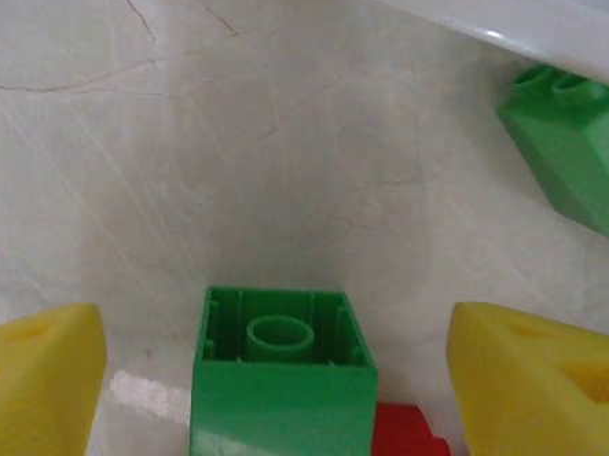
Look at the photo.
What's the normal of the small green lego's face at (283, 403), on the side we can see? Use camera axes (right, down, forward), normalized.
[0.09, 0.25, -0.96]

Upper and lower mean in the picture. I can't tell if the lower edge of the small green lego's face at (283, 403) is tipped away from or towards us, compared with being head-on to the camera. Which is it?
Away from us

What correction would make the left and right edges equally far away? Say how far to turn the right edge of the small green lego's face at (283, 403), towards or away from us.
Turn it 3° towards us

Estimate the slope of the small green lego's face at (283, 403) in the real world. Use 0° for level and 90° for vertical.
4°

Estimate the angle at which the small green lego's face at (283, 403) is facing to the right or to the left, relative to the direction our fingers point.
2° to the right

